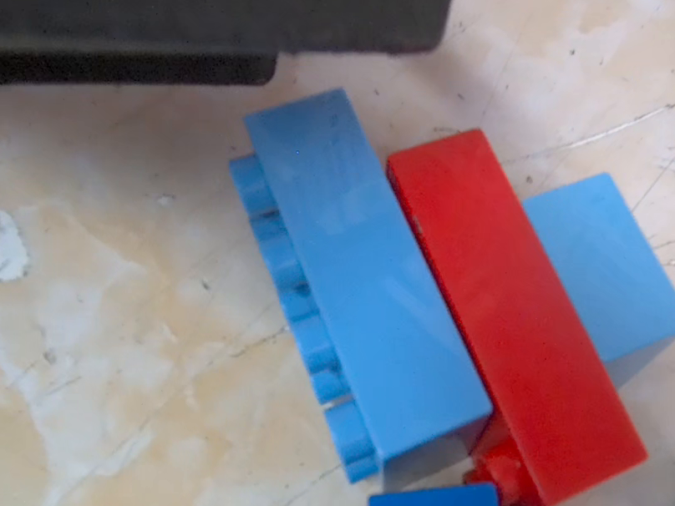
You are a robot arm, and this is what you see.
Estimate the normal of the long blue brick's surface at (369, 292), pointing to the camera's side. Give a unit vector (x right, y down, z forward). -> (-0.07, -0.53, -0.85)
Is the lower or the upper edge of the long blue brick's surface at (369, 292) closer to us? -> the lower edge
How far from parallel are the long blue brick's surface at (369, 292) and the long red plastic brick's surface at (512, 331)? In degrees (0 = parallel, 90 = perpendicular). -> 1 deg
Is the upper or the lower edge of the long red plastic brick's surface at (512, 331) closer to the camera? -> the lower edge
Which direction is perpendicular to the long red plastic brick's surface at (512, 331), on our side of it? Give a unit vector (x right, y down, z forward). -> (-0.05, -0.53, -0.85)
